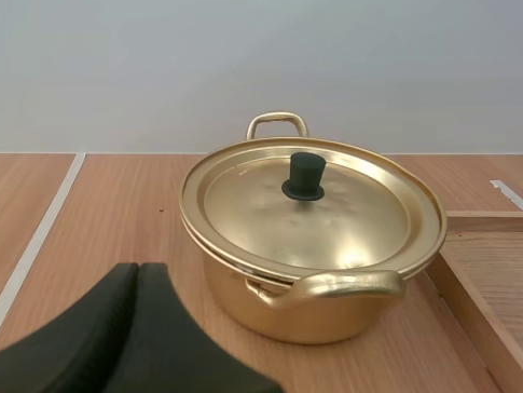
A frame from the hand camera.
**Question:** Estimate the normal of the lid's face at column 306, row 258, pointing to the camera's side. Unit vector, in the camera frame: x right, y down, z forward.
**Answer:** [0.05, -0.84, -0.55]

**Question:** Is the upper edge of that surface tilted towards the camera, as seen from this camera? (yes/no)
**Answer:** no

